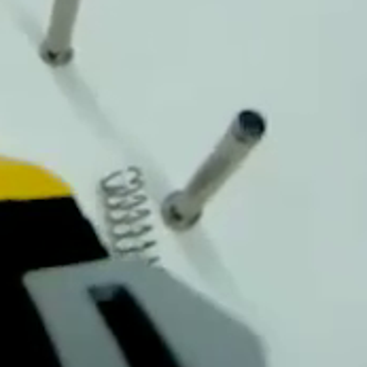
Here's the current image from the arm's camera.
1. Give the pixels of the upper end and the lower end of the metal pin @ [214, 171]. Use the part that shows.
[257, 114] and [167, 225]
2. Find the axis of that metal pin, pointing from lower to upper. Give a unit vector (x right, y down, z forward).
[0.36, -0.48, -0.80]
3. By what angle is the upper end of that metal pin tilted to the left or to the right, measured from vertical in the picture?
To the right by 39°.
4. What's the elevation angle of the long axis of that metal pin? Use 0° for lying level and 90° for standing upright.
89°.
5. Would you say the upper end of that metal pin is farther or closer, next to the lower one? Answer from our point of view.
Closer.
